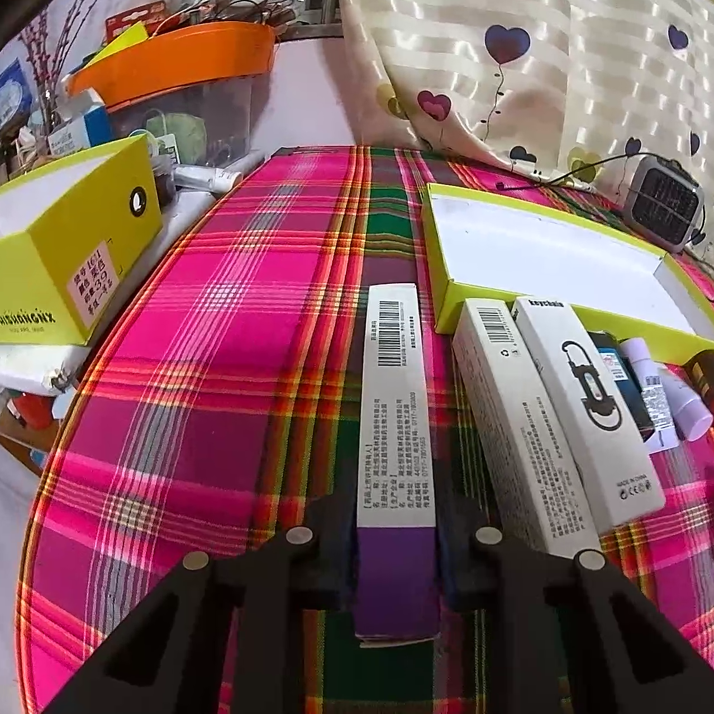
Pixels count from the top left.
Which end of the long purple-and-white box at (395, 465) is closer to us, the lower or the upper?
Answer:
Lower
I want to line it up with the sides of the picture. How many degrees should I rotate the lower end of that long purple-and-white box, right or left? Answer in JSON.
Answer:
{"turn": "left", "degrees": 1}
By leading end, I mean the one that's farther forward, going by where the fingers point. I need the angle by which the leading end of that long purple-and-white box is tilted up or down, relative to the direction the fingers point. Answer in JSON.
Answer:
{"direction": "up", "degrees": 34}
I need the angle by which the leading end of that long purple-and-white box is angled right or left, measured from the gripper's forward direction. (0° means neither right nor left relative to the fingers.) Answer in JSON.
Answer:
{"direction": "left", "degrees": 1}
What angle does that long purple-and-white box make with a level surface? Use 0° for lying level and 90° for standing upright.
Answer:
3°
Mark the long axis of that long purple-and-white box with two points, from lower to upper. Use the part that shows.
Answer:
(398, 645) and (392, 282)
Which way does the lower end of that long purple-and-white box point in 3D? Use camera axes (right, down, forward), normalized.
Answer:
[-0.06, 0.71, -0.70]
